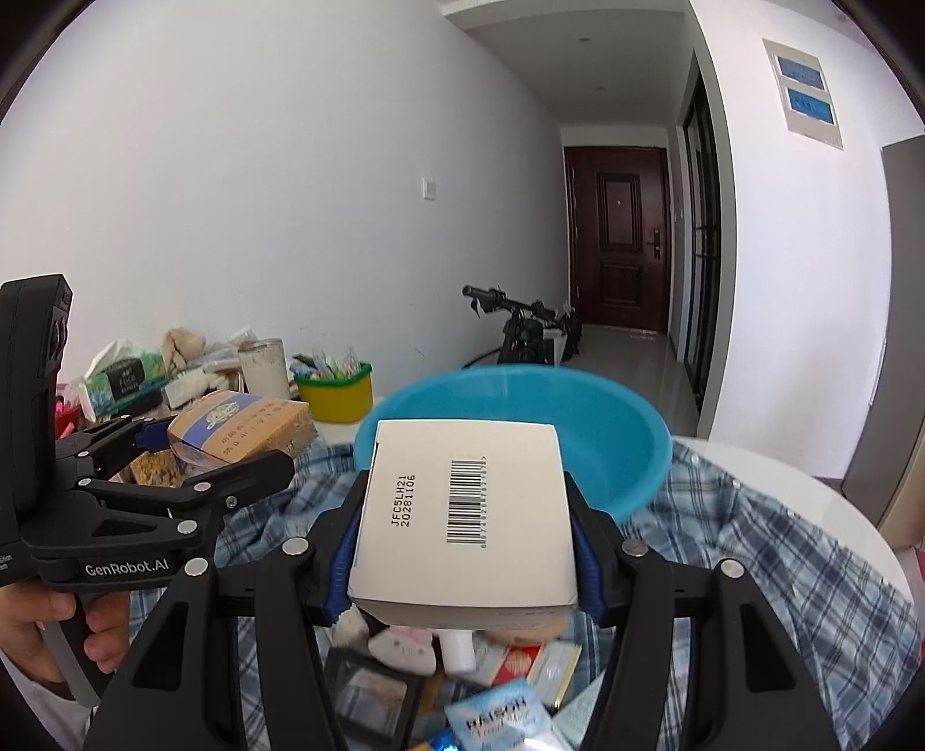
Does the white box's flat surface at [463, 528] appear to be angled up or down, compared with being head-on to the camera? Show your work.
Normal (right, down, forward): (0.00, -0.71, -0.70)
Result: Up.
